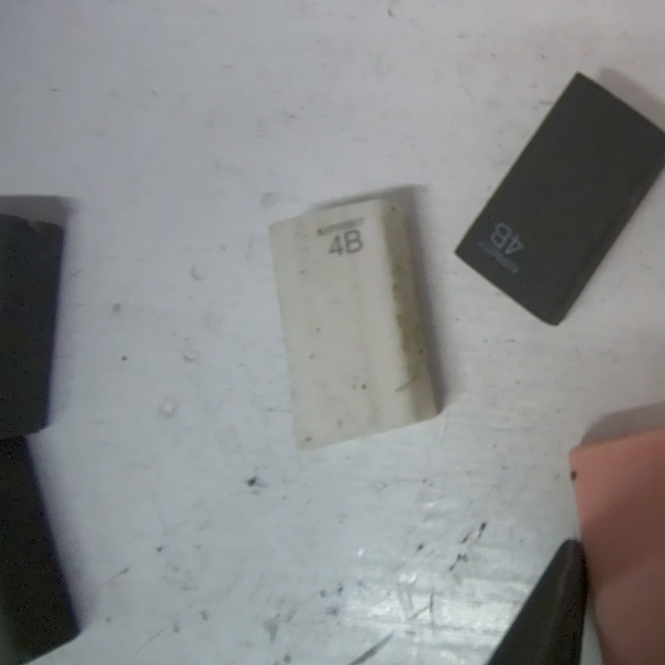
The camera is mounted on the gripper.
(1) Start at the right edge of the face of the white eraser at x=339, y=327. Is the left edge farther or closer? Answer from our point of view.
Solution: Farther
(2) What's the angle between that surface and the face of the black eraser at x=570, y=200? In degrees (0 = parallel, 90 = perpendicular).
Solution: 3°
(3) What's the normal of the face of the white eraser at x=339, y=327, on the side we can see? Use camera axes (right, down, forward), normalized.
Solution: (-0.59, -0.02, -0.81)
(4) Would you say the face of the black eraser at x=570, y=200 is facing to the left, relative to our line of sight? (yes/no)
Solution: Yes
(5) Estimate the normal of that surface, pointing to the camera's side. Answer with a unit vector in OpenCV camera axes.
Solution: (-0.54, 0.01, -0.84)
